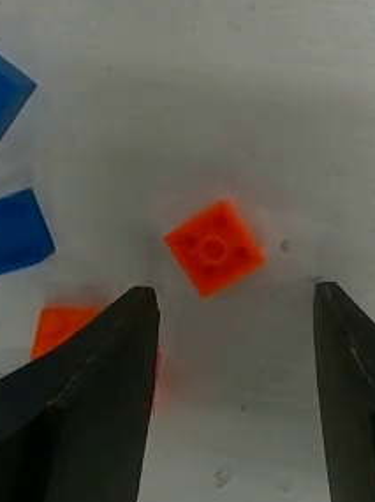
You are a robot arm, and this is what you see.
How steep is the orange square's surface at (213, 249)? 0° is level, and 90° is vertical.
3°
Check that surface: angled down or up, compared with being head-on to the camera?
down
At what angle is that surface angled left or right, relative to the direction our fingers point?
left by 11°
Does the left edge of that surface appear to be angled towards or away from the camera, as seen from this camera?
away from the camera
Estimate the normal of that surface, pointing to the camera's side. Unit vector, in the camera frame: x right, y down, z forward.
x=-0.26, y=0.29, z=-0.92
